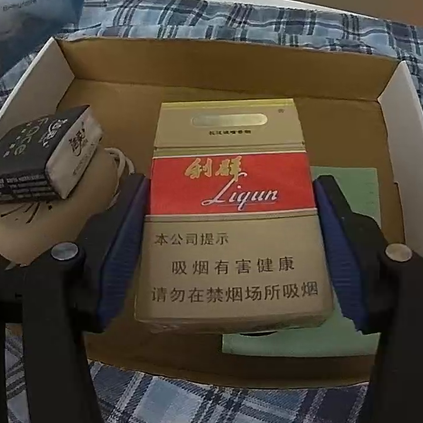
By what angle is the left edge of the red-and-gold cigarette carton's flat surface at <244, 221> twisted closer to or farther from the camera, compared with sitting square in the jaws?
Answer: farther by 2°
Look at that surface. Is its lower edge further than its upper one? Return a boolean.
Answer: false
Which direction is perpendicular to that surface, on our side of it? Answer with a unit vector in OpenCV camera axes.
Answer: [-0.07, -0.44, -0.90]
